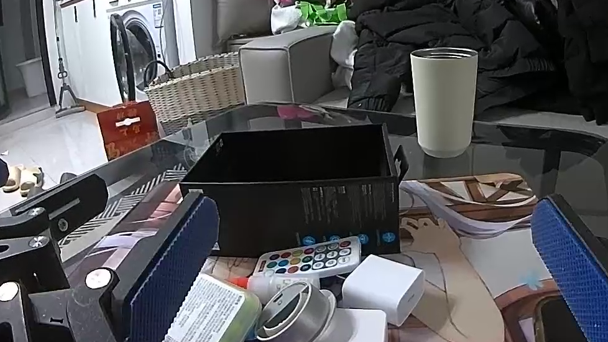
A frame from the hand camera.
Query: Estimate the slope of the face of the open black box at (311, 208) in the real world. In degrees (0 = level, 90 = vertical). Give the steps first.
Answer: Normal (right, down, forward): x=-0.11, y=0.45, z=-0.88
Up: x=-0.12, y=-0.90, z=-0.43
Result: 89 degrees.
